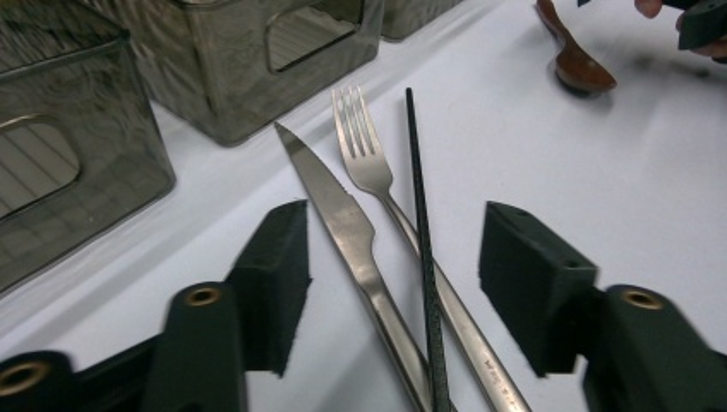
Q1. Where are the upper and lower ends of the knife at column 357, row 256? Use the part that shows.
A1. column 286, row 117 and column 435, row 407

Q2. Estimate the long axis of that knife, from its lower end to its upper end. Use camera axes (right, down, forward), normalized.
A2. (-0.41, -0.72, 0.56)

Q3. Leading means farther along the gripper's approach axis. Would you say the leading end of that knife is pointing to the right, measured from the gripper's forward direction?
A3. no

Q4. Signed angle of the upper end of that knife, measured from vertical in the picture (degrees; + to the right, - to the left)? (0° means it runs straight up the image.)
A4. -27

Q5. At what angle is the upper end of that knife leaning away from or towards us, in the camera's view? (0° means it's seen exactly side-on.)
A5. 33° away from us

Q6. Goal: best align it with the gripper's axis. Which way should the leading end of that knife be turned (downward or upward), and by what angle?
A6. turn it 35° downward

